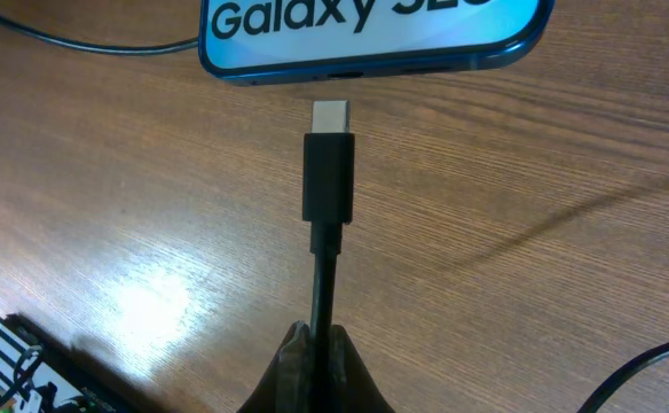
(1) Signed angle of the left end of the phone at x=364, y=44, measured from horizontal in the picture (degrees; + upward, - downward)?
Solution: -2
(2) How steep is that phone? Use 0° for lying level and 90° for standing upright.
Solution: 3°.
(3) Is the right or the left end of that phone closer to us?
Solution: The right end.
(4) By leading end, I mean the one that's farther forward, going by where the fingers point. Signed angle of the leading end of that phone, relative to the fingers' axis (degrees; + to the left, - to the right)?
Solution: 68
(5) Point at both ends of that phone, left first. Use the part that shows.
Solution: x=199, y=51 and x=547, y=38
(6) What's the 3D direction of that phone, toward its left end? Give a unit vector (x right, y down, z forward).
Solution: [-0.93, -0.12, 0.34]
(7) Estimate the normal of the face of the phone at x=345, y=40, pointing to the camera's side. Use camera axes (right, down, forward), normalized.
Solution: [-0.35, 0.00, -0.94]
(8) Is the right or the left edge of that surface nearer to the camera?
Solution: The right edge.
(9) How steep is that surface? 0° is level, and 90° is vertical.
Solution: 7°.
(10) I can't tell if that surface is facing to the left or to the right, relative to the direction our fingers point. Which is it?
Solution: To the left.
